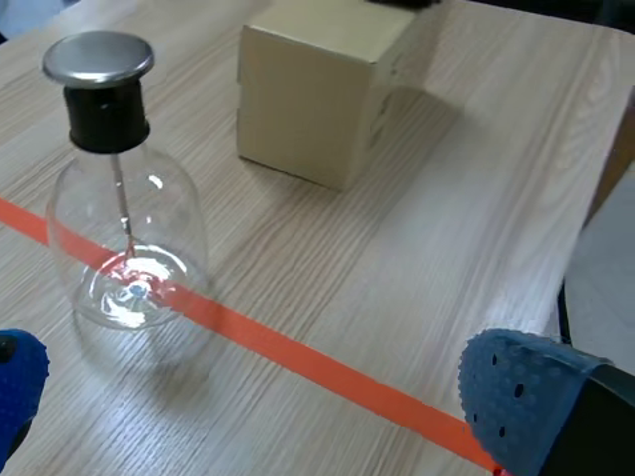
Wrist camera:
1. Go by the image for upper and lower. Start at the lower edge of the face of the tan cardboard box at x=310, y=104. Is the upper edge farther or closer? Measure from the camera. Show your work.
Normal (right, down, forward): x=-0.40, y=0.58, z=-0.71
Result: Closer
